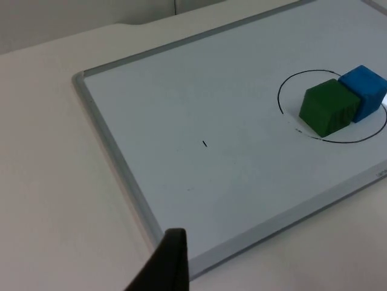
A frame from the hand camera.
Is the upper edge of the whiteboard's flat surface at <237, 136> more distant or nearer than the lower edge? More distant.
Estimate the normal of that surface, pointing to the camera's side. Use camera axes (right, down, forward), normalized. x=-0.04, y=-0.66, z=-0.75
